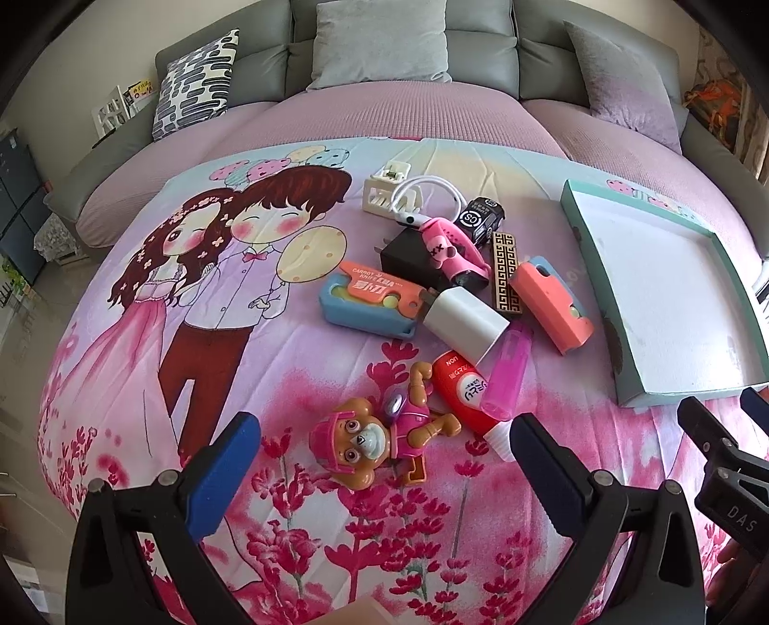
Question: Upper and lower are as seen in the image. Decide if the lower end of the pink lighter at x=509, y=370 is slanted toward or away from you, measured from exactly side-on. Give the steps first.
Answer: Ends: lower x=494, y=419; upper x=522, y=321
Axis, upper to lower (right, down, forward): [-0.49, 0.57, -0.66]
Result: toward

